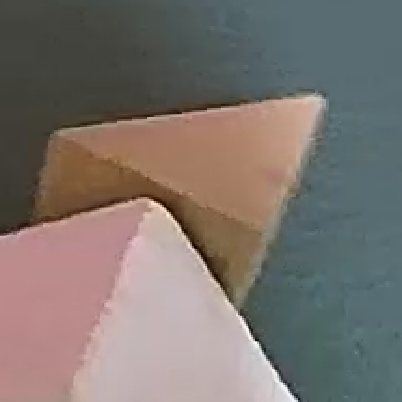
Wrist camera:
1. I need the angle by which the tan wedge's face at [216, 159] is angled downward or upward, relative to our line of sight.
40 deg up
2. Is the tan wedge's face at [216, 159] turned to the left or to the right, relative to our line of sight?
right
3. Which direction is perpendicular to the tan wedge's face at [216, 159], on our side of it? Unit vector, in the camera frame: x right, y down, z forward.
x=0.22, y=-0.60, z=-0.77
